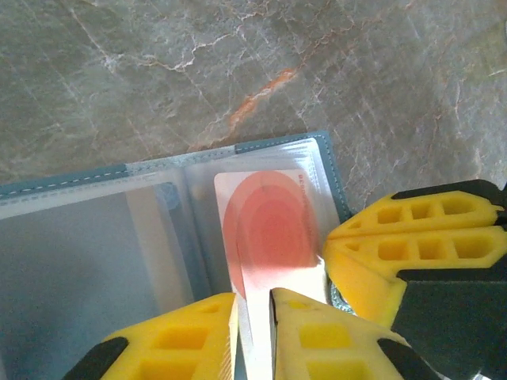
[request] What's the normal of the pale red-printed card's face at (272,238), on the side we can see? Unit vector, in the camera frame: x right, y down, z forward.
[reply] (0.54, -0.16, -0.82)
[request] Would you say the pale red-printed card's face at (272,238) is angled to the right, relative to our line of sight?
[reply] yes
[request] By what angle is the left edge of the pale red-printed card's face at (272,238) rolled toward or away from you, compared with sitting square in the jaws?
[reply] 34° toward
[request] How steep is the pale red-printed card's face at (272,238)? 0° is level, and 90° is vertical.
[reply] 3°
